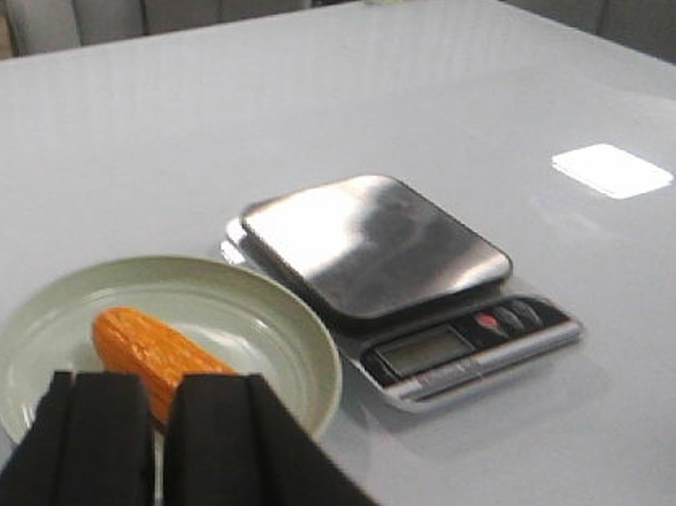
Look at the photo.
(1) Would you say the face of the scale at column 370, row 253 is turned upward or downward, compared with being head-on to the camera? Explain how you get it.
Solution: Normal (right, down, forward): (0.13, -0.82, -0.56)
Result: Up
